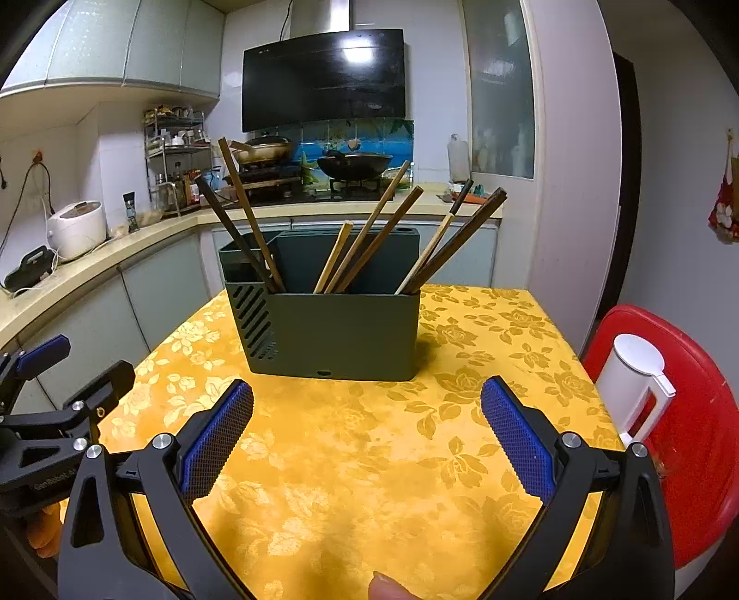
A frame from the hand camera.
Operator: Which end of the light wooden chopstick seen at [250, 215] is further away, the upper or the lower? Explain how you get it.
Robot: Ends: upper [220, 138]; lower [284, 292]
Axis, lower to upper (right, down, forward): (-0.19, -0.74, -0.64)
Result: lower
